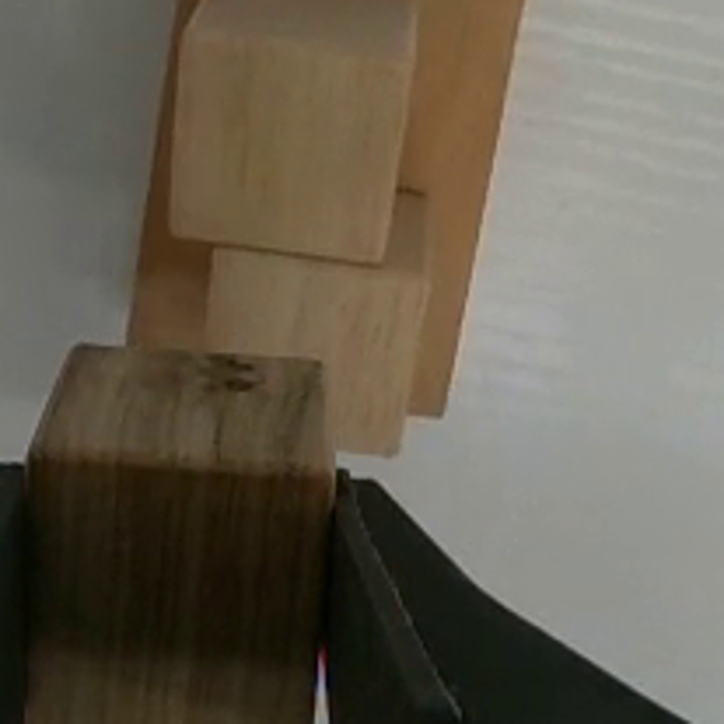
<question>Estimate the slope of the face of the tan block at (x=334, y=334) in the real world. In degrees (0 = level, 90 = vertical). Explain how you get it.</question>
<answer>Normal (right, down, forward): (-0.04, 0.49, -0.87)
Up: (-0.05, 0.49, -0.87)
Result: 0°.</answer>
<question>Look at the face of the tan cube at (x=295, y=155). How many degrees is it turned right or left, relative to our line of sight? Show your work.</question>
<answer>Normal (right, down, forward): (-0.03, 0.45, -0.89)
Result: 4° left.</answer>
